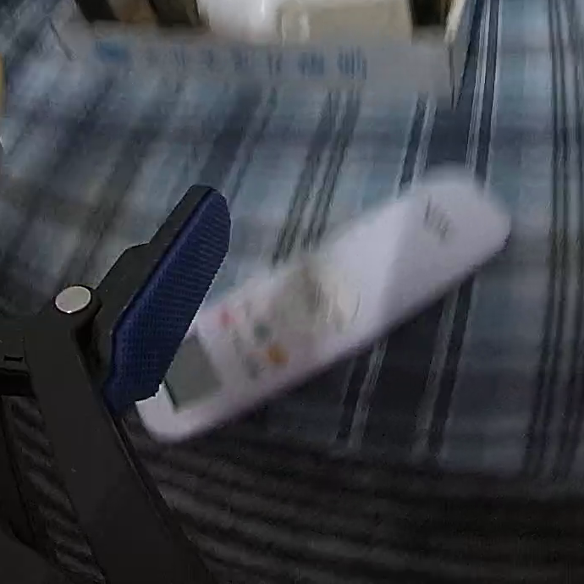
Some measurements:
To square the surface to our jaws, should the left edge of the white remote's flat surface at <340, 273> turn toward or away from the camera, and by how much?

turn it 6 deg toward the camera

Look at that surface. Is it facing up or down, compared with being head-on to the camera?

up

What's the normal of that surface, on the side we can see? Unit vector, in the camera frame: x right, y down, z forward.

[-0.28, -0.42, -0.86]

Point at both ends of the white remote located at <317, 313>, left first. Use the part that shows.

<141, 418> and <487, 189>

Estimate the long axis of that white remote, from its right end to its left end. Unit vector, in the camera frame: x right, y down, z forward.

[-0.83, 0.56, 0.00]

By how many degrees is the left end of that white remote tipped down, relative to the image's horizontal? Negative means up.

33

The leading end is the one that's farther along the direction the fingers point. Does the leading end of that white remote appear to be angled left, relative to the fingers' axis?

no

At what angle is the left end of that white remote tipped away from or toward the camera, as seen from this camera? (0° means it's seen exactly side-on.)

1 deg toward the camera

